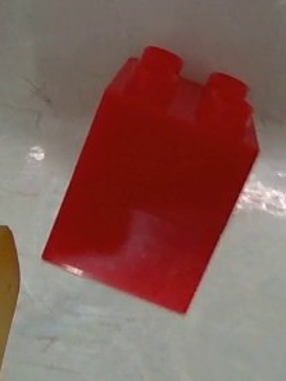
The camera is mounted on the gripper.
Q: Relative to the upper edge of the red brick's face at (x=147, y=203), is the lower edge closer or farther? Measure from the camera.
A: farther
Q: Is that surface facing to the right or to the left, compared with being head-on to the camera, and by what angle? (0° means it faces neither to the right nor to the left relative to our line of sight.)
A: left by 7 degrees
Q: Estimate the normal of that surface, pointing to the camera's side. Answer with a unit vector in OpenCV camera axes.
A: [-0.12, 0.39, -0.91]
